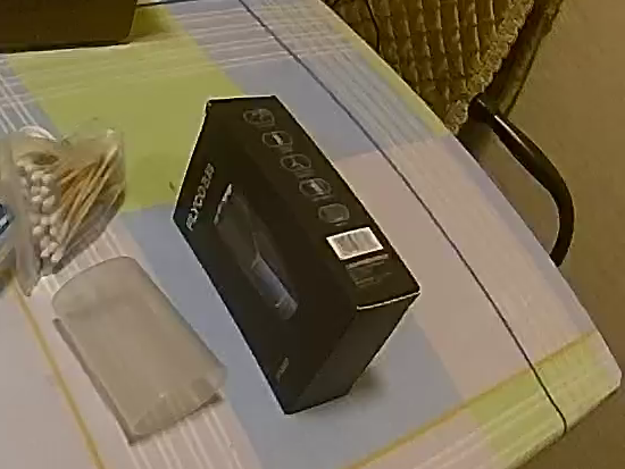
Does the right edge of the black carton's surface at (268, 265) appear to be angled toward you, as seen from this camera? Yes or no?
yes
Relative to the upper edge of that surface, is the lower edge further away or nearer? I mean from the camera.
further away
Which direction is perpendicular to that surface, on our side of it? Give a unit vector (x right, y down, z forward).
(-0.73, 0.16, -0.66)
